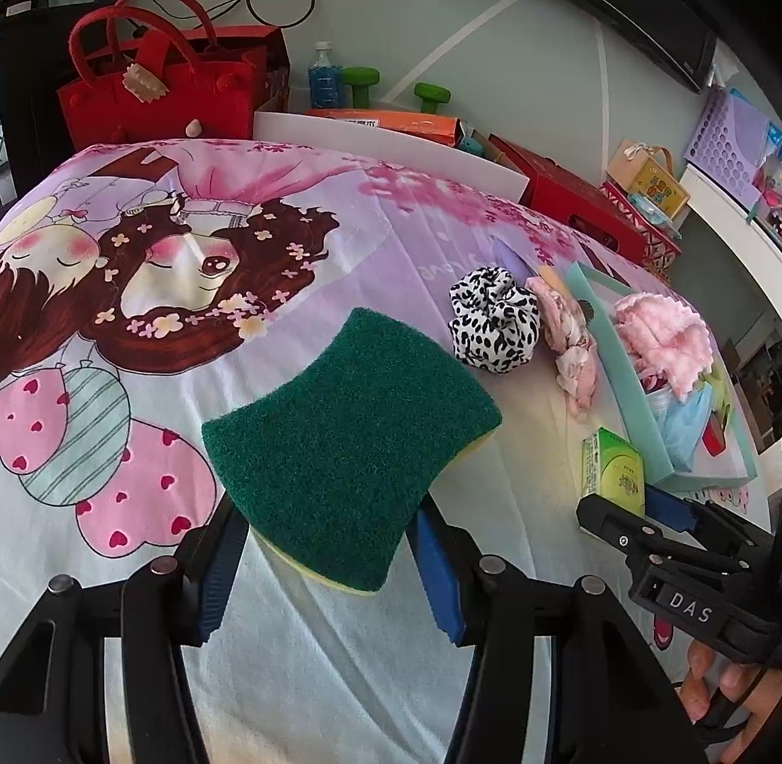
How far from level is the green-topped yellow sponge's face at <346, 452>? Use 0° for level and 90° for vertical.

4°

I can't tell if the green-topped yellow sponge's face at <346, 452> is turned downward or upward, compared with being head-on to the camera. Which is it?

up

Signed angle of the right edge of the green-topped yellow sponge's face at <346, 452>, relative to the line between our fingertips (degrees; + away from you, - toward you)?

4

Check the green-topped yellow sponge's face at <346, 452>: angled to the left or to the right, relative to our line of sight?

right

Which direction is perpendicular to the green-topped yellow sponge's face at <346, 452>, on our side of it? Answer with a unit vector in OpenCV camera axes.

[0.24, -0.56, -0.79]

